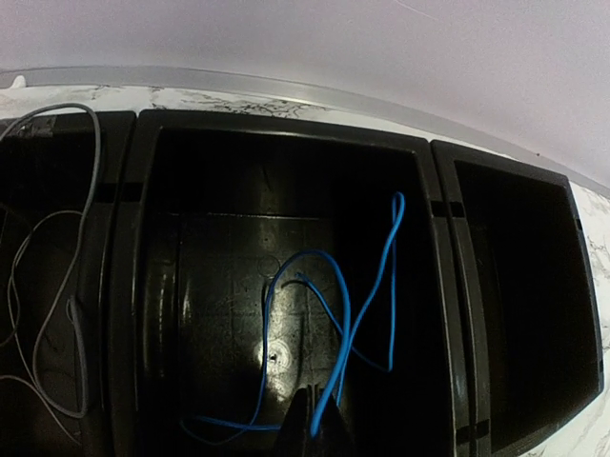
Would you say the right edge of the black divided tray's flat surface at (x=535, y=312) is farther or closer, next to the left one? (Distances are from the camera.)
closer
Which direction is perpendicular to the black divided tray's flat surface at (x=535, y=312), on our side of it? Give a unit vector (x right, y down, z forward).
[-0.95, -0.03, -0.31]
